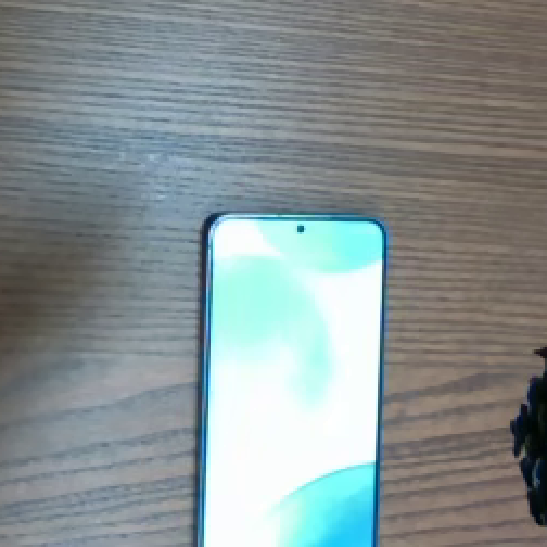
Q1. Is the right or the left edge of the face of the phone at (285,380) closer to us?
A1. Left.

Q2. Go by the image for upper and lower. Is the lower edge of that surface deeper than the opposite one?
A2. Yes.

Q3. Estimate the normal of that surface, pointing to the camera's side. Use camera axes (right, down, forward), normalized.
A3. [0.34, 0.16, -0.93]

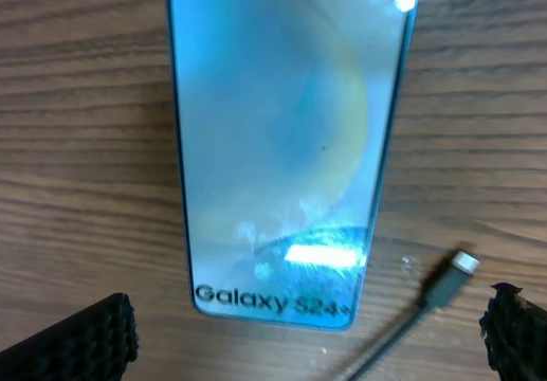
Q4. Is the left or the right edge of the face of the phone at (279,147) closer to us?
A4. Right.

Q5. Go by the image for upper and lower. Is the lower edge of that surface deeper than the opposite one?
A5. Yes.

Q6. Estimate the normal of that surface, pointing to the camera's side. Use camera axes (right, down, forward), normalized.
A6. [-0.16, 0.45, -0.88]

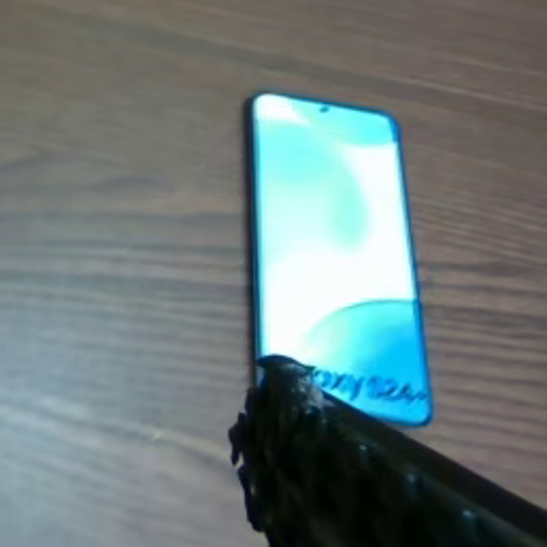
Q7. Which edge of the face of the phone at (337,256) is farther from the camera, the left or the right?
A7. Right.

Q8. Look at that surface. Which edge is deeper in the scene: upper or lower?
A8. Upper.

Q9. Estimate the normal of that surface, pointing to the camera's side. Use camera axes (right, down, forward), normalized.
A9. [0.50, -0.26, -0.82]

